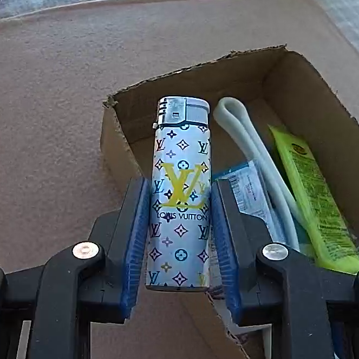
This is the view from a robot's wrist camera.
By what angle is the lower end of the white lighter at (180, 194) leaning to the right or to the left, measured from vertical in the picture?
Left by 1°.

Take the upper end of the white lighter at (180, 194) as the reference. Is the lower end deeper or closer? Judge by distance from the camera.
Closer.

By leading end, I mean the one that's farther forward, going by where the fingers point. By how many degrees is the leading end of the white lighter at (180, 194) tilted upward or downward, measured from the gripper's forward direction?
Up by 38°.

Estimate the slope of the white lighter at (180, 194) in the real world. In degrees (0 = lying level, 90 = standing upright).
0°.

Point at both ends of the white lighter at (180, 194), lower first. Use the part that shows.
(179, 291) and (182, 96)

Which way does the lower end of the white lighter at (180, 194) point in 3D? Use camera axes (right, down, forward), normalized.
x=-0.02, y=0.92, z=-0.40

